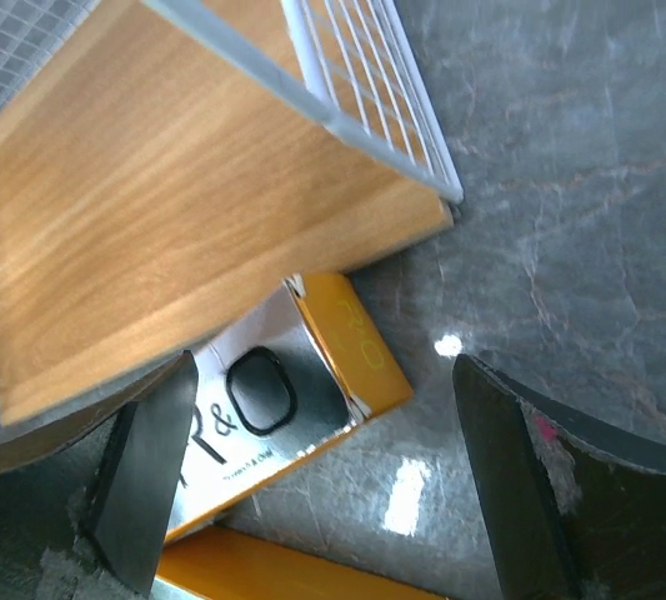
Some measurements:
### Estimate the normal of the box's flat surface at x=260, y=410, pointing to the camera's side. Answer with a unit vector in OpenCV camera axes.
[-0.52, 0.02, -0.85]

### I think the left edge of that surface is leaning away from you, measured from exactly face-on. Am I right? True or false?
True.

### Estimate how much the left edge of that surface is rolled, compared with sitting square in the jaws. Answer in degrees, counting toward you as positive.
-32

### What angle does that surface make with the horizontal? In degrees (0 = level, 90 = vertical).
3°.

